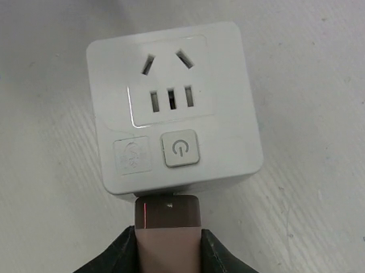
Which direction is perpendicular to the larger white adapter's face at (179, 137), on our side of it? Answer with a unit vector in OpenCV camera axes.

[0.02, -0.25, -0.97]

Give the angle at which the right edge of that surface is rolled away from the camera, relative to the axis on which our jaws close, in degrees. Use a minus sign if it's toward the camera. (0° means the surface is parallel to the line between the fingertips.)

0

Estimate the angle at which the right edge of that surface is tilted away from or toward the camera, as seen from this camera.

1 degree away from the camera

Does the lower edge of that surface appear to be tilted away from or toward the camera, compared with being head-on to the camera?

toward the camera

